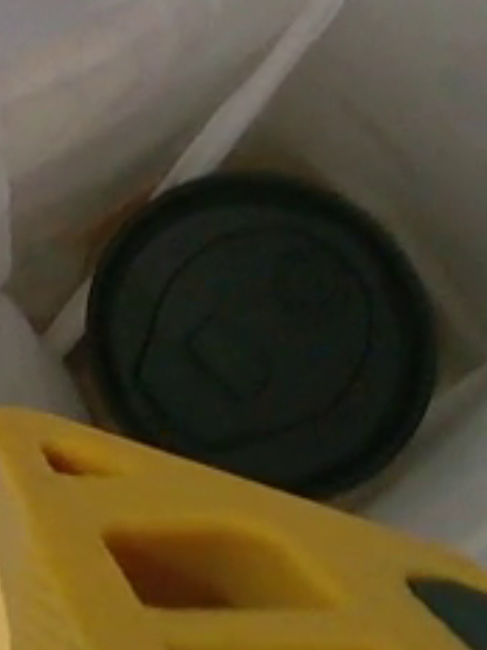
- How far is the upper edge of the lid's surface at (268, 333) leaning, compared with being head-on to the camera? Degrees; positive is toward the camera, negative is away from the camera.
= 3
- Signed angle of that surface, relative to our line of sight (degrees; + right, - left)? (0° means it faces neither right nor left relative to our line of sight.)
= 2
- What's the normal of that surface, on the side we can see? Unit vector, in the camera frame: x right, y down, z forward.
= (0.02, 0.04, -1.00)
